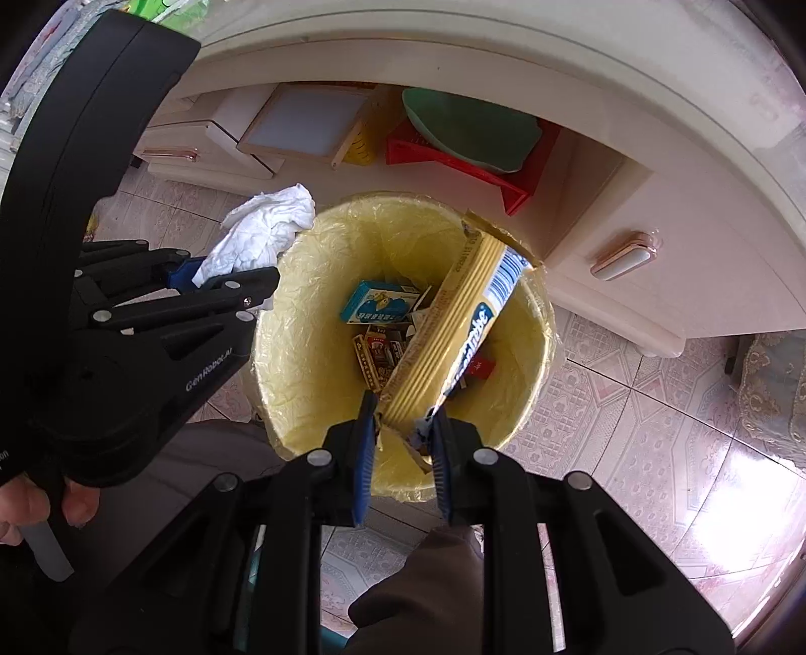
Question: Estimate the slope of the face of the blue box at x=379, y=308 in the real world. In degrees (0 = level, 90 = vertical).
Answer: 71°

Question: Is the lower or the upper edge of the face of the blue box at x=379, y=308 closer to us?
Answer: the upper edge

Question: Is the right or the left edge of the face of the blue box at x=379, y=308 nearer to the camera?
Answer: the left edge

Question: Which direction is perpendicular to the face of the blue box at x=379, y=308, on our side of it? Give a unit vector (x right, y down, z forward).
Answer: [0.54, 0.69, -0.48]

